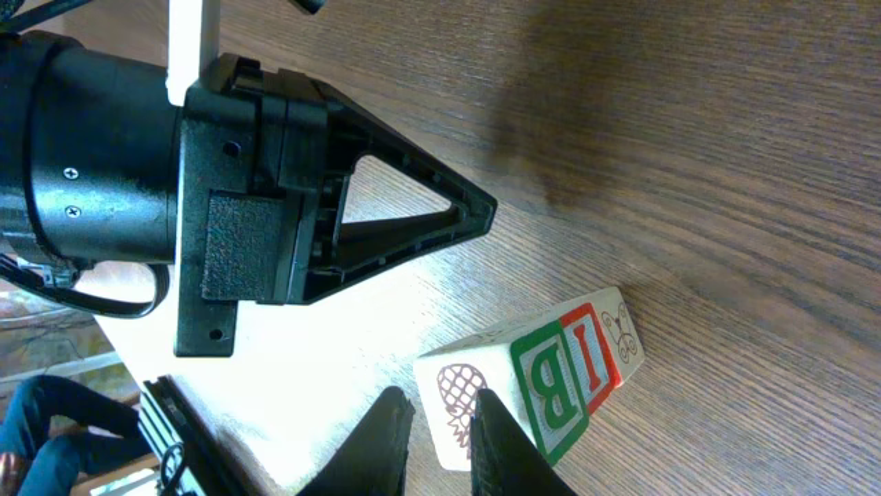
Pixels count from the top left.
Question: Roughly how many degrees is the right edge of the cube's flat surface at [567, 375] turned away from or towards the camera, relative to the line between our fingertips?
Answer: away by 47°

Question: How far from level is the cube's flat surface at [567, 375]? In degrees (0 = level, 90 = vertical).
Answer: 90°

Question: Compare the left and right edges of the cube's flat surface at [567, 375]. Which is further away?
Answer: right

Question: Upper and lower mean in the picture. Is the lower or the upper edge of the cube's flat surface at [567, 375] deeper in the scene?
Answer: upper

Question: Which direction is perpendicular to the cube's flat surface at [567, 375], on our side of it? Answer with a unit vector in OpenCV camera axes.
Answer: x=0.74, y=-0.33, z=-0.59

